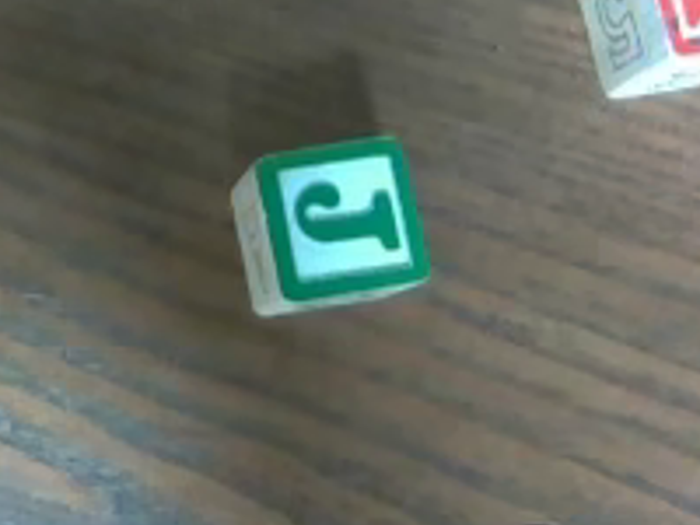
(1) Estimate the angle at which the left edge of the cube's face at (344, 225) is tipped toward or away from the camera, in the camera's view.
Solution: 14 degrees toward the camera
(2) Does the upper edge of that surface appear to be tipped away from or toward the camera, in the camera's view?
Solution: Away from the camera
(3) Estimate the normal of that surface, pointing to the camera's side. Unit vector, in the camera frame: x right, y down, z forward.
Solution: (0.24, -0.13, -0.96)
